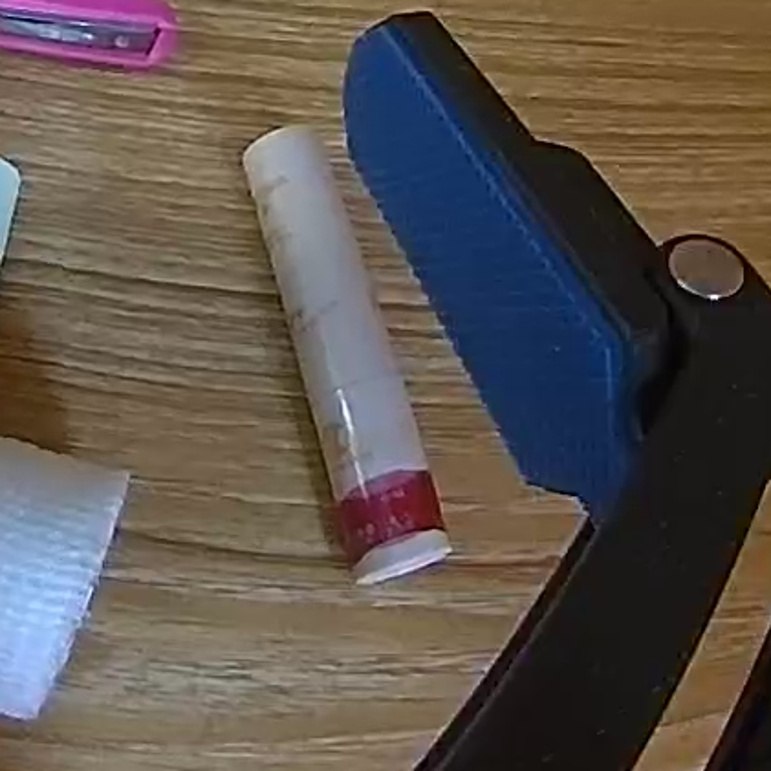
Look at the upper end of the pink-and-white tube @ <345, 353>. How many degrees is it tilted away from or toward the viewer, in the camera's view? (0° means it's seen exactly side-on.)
16° away from the viewer.
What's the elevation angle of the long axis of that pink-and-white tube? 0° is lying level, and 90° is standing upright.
0°.
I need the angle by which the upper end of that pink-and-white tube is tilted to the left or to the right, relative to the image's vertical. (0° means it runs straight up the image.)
16° to the left.
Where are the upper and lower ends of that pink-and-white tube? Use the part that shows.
<277, 130> and <404, 575>
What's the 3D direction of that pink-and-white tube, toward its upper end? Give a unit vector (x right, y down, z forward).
[-0.31, -0.92, 0.23]
